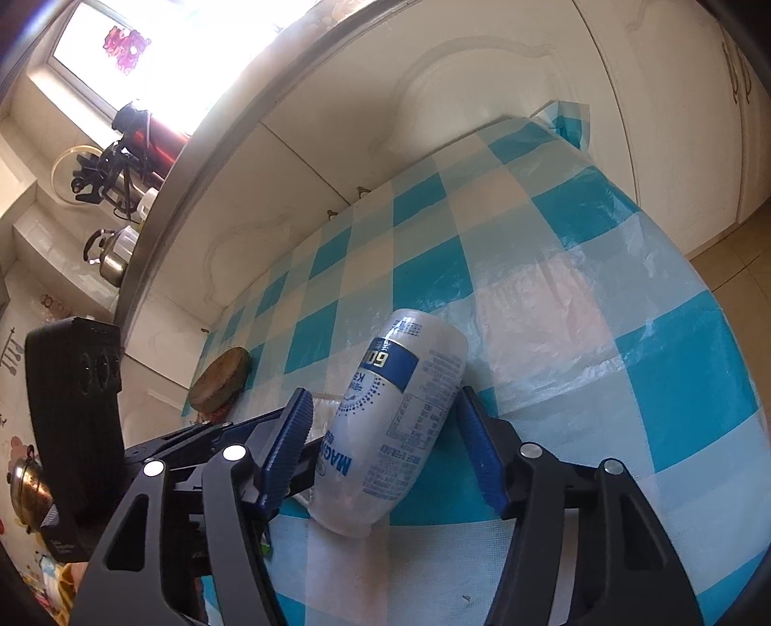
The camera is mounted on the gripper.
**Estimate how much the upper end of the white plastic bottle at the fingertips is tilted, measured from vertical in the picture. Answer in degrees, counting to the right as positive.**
26

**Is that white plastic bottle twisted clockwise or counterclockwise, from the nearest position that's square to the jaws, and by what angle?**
CW by 28°.

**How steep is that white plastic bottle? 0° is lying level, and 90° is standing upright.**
3°.

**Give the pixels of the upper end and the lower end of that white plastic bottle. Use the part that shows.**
435,316 and 332,530

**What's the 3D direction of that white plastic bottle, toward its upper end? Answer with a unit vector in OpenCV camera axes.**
x=0.42, y=-0.87, z=0.25

